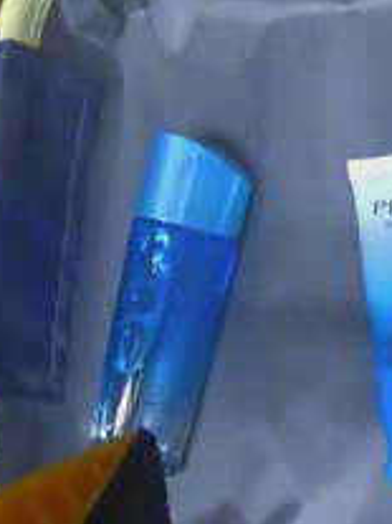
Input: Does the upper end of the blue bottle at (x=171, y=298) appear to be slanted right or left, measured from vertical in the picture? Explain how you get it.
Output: Ends: upper (x=208, y=140); lower (x=137, y=457)
Result: Right.
